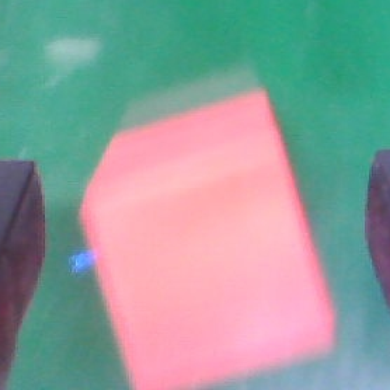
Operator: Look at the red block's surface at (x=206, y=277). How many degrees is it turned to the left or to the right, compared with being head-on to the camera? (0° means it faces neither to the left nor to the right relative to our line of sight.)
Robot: To the left by 2 degrees.
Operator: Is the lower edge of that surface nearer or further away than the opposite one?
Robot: Further away.
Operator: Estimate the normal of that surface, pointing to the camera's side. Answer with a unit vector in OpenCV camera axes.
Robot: x=-0.05, y=0.28, z=-0.96
